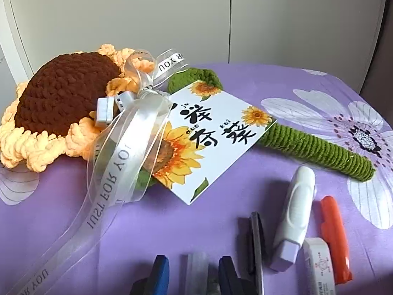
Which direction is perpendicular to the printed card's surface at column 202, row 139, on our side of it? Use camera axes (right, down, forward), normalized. x=0.02, y=-0.66, z=-0.75
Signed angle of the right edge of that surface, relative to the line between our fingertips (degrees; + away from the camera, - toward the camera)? 1
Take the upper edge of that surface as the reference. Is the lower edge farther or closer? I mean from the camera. Closer
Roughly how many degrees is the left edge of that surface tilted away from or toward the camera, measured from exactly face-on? 4° toward
